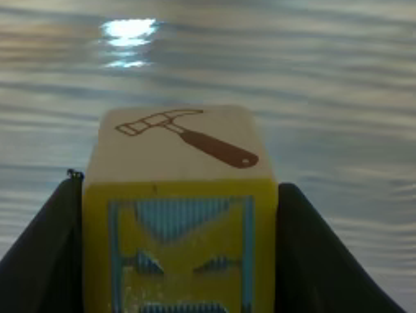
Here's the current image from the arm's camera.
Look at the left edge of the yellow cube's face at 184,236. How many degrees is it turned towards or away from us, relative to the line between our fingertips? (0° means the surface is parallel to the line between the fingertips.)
towards us by 4 degrees
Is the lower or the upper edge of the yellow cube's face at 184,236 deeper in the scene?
the lower edge
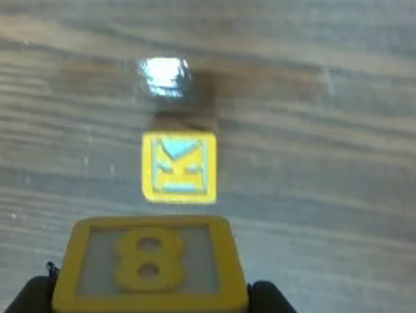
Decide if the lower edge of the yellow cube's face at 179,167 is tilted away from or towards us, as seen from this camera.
away from us
